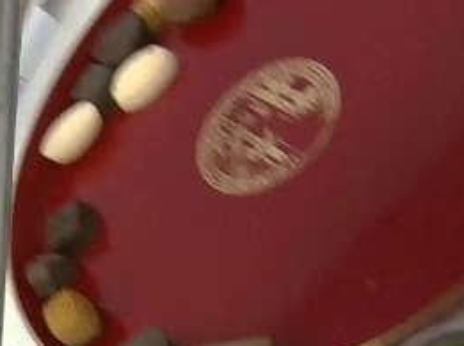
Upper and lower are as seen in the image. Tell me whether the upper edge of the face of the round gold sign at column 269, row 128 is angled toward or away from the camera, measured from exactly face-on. away
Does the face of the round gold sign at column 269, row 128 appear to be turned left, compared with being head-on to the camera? yes
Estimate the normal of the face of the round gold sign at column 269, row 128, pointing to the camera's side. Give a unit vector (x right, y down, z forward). (-0.50, -0.50, -0.70)
